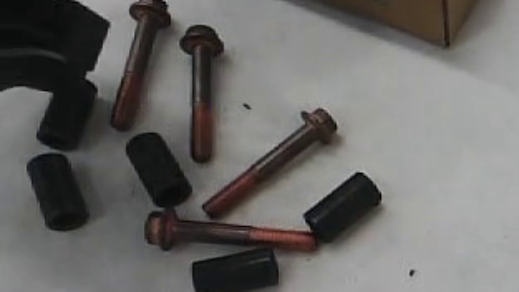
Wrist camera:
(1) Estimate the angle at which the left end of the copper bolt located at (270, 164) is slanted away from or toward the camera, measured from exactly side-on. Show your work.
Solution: Ends: left (207, 214); right (330, 116)
Axis, right to left (right, down, forward): (-0.76, 0.64, -0.10)
Result: 6 degrees toward the camera
